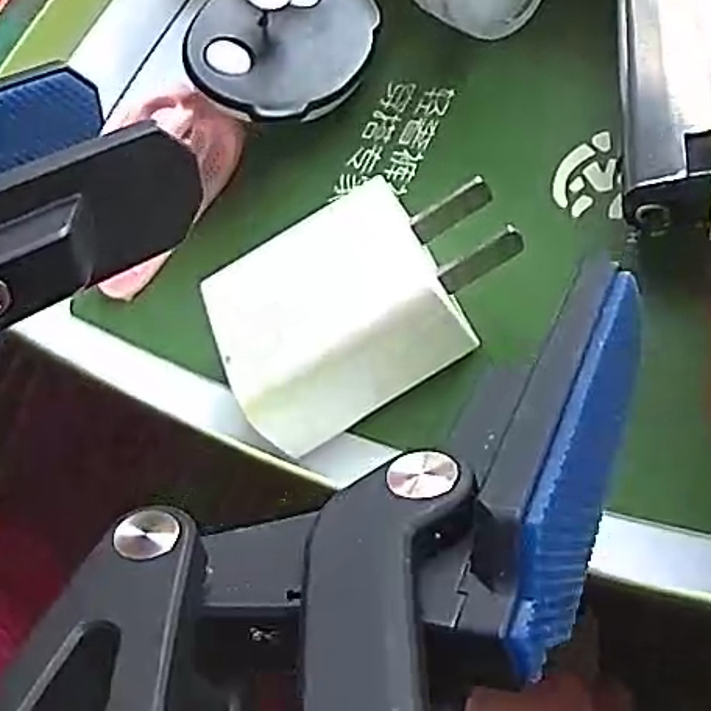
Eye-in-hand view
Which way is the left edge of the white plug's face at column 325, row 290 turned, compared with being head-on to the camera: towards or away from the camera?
Away from the camera.

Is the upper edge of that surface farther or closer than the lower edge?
Farther.

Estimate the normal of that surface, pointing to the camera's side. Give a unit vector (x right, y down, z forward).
(-0.45, -0.44, -0.78)

